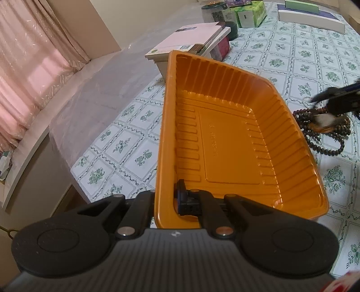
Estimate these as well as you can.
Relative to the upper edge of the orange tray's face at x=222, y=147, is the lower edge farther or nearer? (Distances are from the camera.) Nearer.
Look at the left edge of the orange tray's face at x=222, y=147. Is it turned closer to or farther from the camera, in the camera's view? Closer to the camera.
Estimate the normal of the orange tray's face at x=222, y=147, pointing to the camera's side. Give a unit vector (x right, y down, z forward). [0.24, -0.57, -0.79]
